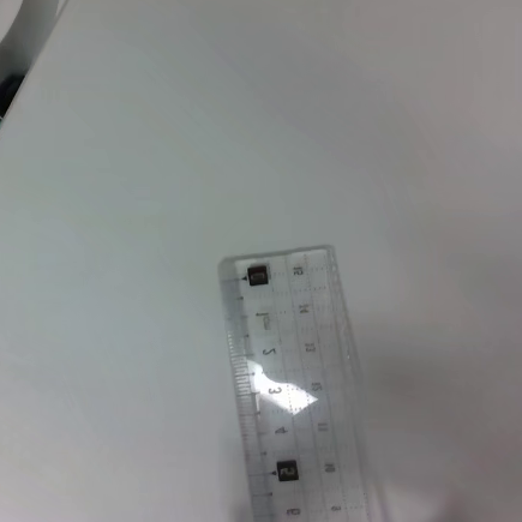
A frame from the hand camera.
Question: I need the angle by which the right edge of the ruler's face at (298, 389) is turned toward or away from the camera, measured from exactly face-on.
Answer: away by 2°

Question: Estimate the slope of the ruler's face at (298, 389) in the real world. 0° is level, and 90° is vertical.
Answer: 0°

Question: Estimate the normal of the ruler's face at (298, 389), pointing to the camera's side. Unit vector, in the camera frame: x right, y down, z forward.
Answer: [0.00, 0.02, -1.00]

